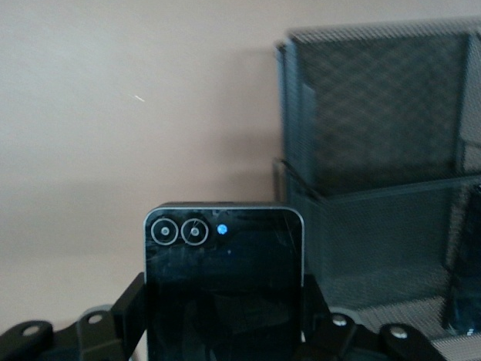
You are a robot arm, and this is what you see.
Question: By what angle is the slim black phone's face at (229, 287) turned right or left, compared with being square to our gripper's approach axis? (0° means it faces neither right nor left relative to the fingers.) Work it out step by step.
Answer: Normal (right, down, forward): x=0.01, y=0.06, z=-1.00
Fingers: x=0.02, y=-0.13, z=0.99
Result: right by 2 degrees

